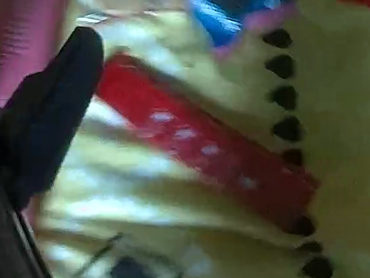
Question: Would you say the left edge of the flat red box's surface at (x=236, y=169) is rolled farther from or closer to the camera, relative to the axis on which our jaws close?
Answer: Closer to the camera.

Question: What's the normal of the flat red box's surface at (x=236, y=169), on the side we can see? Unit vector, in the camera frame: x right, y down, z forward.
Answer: (0.05, -0.10, -0.99)

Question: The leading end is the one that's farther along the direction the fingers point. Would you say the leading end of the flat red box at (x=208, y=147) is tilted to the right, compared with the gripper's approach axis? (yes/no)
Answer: No.

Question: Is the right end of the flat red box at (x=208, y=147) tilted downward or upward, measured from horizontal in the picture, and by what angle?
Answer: Downward by 35 degrees.

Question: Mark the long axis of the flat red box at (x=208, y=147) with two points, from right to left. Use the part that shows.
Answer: (x=320, y=216) and (x=103, y=65)

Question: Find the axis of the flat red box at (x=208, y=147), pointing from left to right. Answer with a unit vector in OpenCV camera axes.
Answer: (0.79, 0.61, -0.04)

